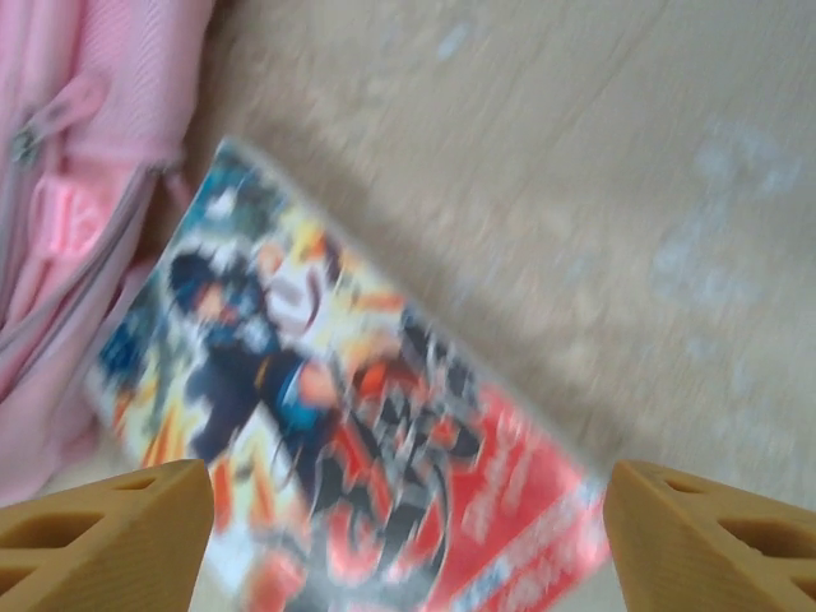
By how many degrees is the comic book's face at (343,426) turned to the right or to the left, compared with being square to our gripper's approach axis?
to the left by 24 degrees

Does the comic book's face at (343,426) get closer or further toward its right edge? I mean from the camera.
closer

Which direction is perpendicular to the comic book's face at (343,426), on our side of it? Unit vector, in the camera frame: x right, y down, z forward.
(-0.38, 0.00, -0.93)

